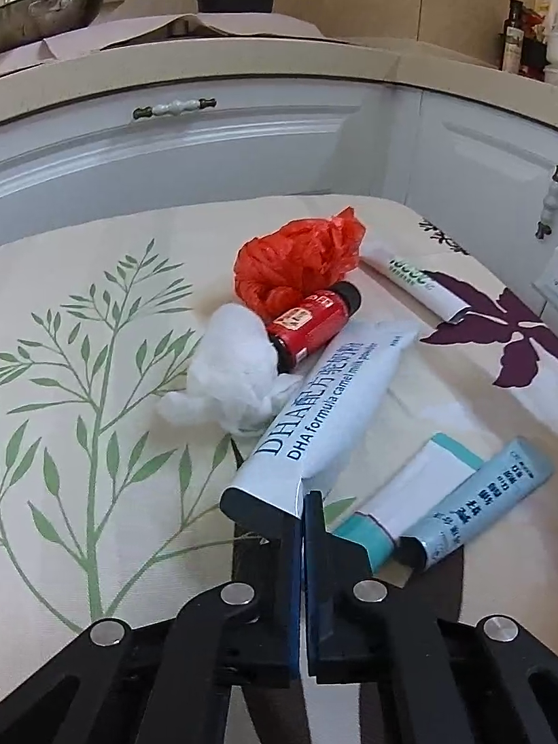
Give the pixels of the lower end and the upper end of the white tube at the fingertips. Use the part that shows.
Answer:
(241, 527) and (400, 313)
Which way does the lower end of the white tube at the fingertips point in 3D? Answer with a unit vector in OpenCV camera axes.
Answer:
[-0.51, 0.52, -0.68]
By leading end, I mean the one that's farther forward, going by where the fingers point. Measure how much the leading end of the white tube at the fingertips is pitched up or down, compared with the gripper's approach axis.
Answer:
Up by 26°.
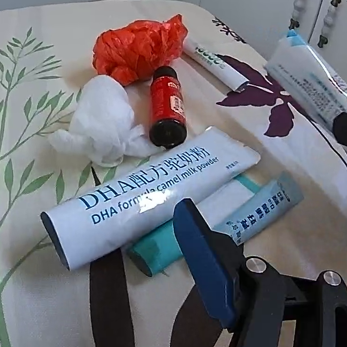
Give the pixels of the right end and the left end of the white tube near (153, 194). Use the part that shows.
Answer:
(246, 132) and (55, 248)
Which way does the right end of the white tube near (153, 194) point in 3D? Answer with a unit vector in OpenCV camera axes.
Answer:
[0.64, -0.38, 0.67]
